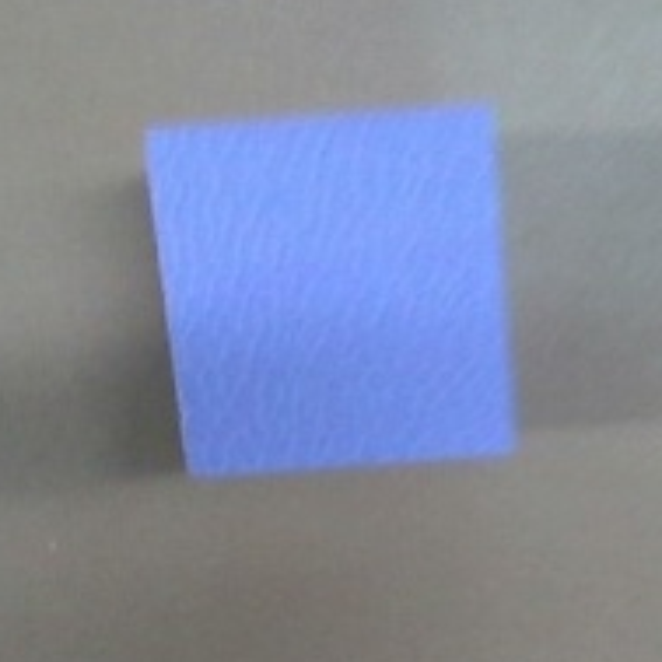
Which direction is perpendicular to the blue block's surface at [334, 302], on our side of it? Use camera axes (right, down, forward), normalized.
x=-0.09, y=0.05, z=-0.99
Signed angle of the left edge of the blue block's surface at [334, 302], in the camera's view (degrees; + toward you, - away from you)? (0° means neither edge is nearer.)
-5
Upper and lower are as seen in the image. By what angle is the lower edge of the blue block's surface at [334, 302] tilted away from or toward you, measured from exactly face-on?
2° away
